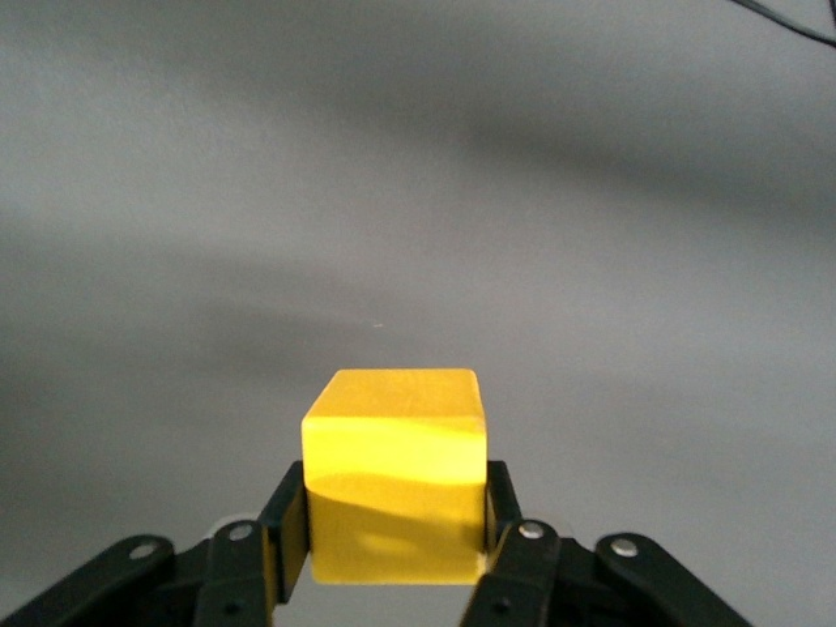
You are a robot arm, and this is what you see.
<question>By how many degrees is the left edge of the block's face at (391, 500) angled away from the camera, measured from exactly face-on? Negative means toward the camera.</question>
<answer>9</answer>
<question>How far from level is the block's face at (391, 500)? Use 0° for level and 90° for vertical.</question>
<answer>6 degrees</answer>
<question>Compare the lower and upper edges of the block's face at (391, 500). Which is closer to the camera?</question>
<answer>Upper</answer>
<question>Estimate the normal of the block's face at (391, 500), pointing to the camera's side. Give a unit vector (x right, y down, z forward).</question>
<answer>(-0.09, 0.14, -0.99)</answer>
